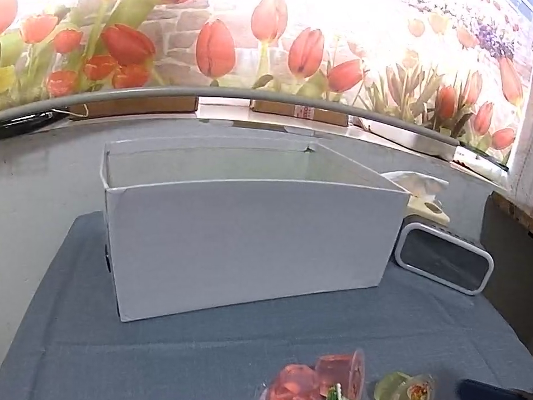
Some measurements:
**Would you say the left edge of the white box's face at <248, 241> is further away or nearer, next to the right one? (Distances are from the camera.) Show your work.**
Normal (right, down, forward): x=0.40, y=0.37, z=-0.84
Result: Nearer.

